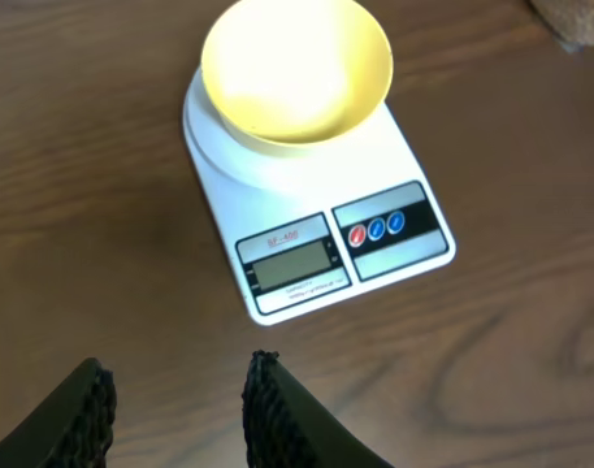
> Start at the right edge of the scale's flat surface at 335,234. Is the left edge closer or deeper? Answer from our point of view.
closer
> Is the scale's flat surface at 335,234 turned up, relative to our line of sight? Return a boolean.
true
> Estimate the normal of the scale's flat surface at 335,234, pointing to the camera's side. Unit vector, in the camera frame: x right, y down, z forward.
[0.20, -0.19, -0.96]
